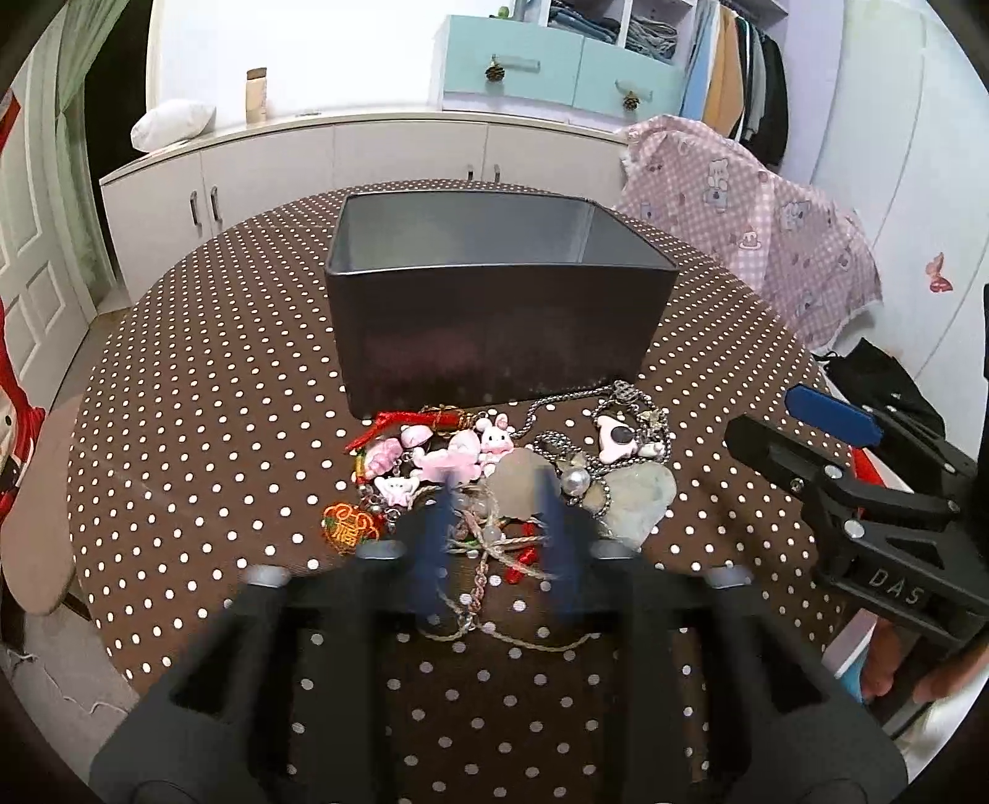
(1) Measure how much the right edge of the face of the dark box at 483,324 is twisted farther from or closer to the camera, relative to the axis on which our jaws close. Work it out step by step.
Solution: Normal (right, down, forward): (0.27, 0.72, -0.64)
Line between the fingertips: (1.00, 0.01, 0.01)
Result: 16° farther from the camera
